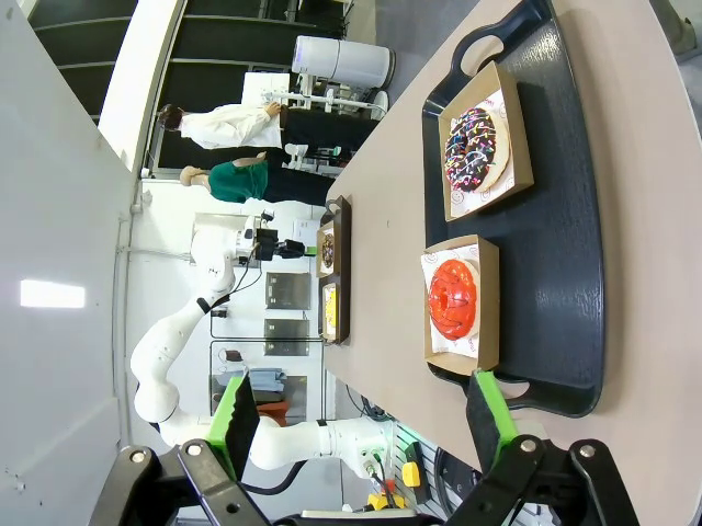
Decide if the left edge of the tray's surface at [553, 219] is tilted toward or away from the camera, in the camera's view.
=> away from the camera
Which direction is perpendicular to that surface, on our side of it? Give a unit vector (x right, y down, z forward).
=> (-0.96, -0.05, -0.28)
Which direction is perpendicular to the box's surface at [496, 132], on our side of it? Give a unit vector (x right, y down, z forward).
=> (-0.92, -0.07, -0.39)
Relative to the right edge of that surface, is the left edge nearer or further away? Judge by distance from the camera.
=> further away
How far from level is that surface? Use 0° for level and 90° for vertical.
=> 5°
